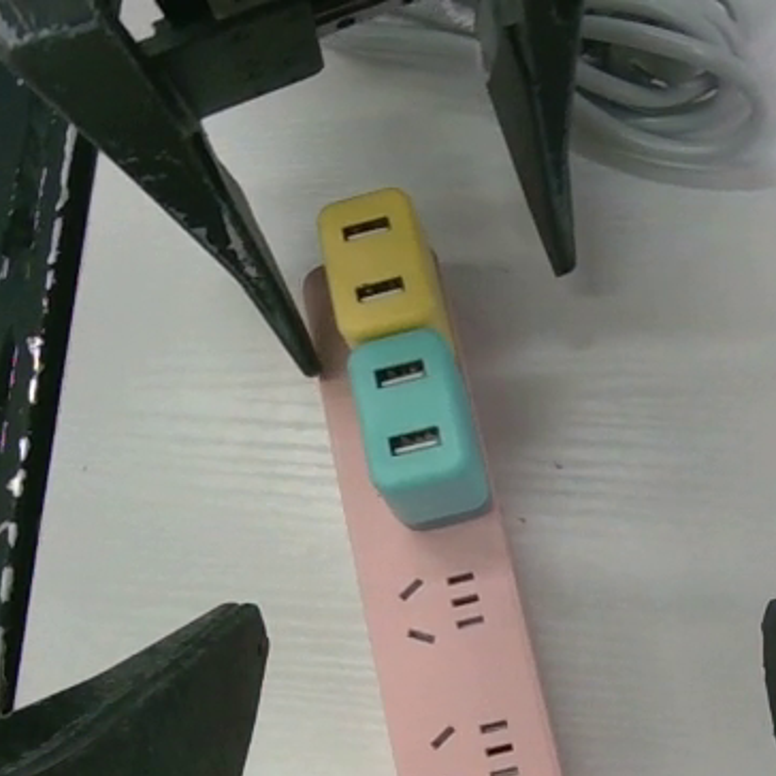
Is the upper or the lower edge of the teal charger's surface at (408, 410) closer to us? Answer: the lower edge
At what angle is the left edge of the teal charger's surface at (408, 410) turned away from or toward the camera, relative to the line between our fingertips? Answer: away from the camera by 5°
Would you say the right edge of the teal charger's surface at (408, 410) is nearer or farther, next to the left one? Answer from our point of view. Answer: nearer
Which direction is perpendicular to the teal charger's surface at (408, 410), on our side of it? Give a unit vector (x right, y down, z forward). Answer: [-0.22, -0.36, -0.91]
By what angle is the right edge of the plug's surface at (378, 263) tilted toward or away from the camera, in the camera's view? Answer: toward the camera by 14°
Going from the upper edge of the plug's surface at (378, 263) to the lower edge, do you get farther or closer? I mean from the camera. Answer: closer
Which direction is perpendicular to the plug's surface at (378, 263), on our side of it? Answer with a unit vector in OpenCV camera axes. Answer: [-0.20, -0.34, -0.92]
